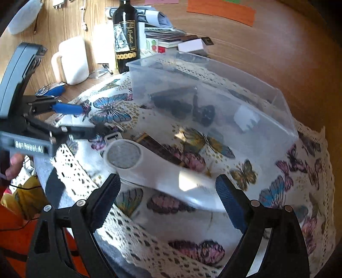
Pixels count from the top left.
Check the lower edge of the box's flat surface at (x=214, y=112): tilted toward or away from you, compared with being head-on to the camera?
away from me
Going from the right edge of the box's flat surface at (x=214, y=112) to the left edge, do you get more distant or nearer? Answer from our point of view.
more distant
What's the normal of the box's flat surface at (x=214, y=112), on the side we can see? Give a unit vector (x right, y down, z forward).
(-0.54, 0.68, -0.49)
